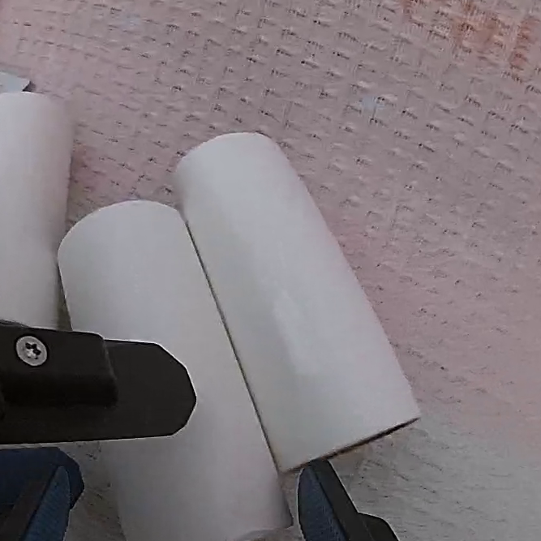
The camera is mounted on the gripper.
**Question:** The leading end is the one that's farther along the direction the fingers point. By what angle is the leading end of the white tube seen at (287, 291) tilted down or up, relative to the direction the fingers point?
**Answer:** up by 53 degrees

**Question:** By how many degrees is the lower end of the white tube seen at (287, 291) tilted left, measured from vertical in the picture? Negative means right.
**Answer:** -25

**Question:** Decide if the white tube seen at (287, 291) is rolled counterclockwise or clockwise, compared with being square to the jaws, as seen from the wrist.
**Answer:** counterclockwise

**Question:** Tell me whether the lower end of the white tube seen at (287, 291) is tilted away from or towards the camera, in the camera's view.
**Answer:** towards the camera

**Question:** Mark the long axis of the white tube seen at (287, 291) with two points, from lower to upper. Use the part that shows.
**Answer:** (354, 447) and (212, 139)

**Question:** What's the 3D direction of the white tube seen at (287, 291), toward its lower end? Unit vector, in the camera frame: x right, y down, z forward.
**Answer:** [0.38, 0.83, -0.41]

